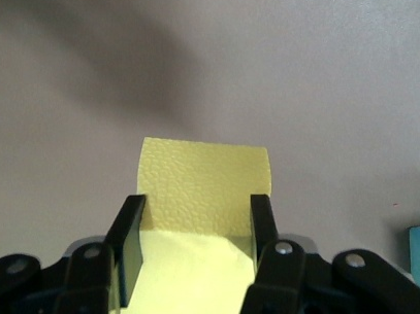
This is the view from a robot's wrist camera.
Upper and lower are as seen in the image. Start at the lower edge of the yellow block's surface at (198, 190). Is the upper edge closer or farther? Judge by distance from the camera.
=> farther
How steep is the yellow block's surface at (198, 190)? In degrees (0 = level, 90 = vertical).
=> 81 degrees
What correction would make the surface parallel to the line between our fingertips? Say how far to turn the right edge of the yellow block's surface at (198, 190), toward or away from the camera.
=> turn it 7 degrees toward the camera
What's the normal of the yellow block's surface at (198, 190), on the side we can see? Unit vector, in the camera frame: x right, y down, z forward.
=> [0.09, -0.72, -0.69]
